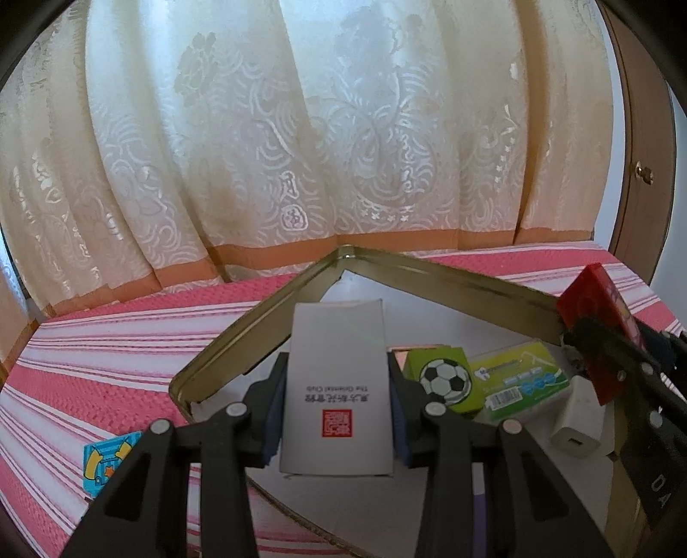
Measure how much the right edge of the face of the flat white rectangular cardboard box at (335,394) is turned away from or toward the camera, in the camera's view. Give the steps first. Normal (right, down, forward): [-0.04, -0.65, -0.76]
Result: 4° toward
